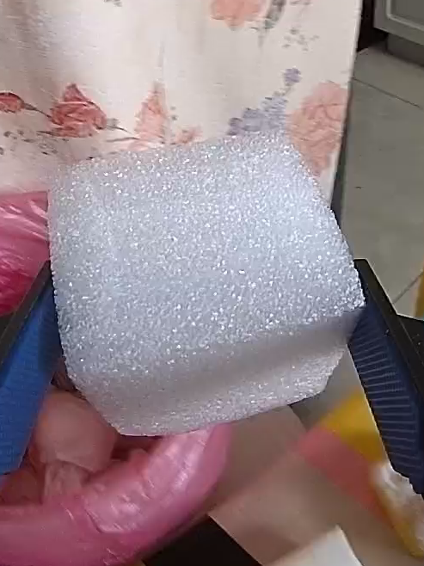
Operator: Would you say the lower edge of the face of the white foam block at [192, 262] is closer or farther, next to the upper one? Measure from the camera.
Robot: closer
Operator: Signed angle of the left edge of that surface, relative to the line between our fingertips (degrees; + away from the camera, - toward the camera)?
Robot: 1
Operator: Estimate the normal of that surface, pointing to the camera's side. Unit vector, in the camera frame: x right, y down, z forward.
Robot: [0.00, -0.42, -0.91]
